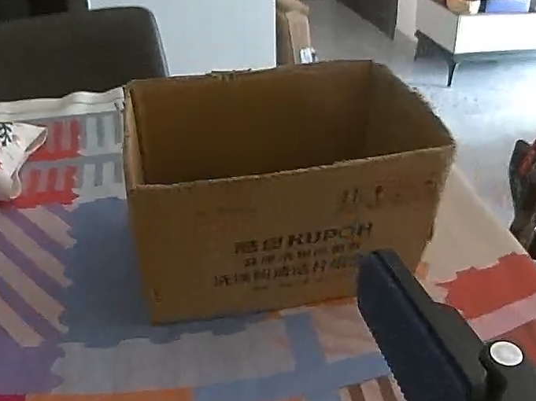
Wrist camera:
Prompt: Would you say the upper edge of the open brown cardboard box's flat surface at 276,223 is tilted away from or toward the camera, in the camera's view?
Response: Toward

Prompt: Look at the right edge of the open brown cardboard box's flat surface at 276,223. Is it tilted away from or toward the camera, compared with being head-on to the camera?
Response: Away

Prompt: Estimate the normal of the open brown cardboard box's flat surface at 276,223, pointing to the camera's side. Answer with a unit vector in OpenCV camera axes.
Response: x=0.22, y=0.66, z=-0.72

